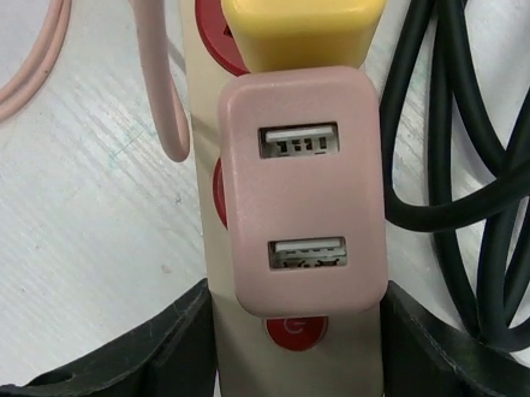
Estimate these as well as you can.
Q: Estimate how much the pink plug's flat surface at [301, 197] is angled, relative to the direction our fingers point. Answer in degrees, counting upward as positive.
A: 44
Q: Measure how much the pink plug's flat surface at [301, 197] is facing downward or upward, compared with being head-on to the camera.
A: Down by 2°.
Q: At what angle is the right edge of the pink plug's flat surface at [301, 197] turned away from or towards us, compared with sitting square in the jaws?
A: Towards by 1°.
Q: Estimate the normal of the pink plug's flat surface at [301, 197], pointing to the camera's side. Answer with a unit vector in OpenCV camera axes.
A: x=-0.10, y=0.04, z=-0.99
